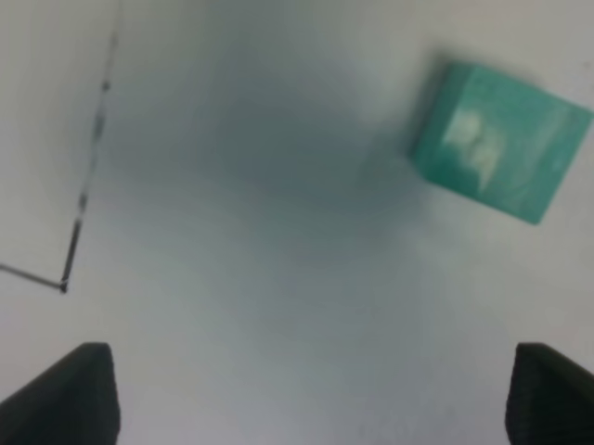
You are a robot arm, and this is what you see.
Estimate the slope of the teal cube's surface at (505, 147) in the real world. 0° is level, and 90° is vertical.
3°

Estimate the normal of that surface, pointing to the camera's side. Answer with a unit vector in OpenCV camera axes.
[-0.14, 0.28, -0.95]

